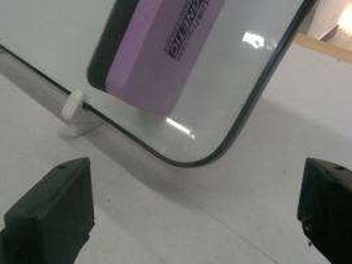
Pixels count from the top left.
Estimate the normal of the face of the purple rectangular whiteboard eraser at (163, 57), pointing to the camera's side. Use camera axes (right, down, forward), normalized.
(0.76, 0.41, -0.50)
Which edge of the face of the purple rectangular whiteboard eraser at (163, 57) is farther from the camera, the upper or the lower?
the lower edge
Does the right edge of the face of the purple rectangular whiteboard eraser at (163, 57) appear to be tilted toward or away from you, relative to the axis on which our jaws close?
away from me
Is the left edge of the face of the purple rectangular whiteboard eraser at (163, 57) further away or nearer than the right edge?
nearer
